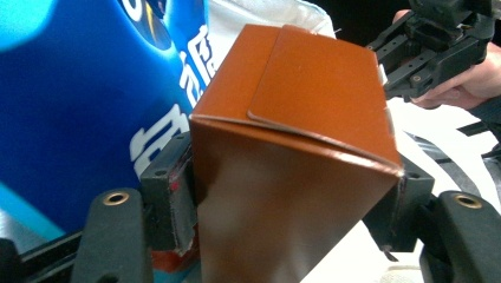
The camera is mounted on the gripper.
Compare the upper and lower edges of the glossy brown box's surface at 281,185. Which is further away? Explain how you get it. Normal (right, down, forward): [-0.20, 0.64, -0.74]
Result: Lower
